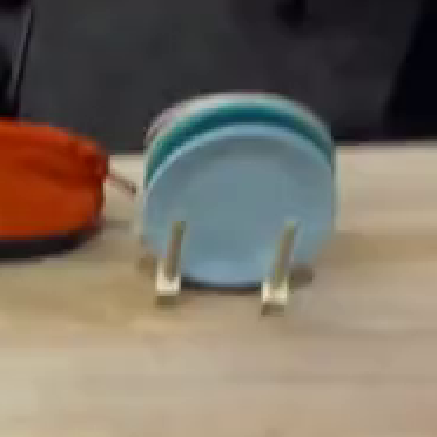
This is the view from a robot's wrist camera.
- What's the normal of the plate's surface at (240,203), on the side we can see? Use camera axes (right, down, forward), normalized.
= (0.04, 0.56, -0.83)
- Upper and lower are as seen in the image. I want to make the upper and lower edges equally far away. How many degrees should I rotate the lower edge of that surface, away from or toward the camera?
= Turn it 33 degrees toward the camera.
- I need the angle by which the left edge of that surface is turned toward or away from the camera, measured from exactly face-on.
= 4 degrees toward the camera.
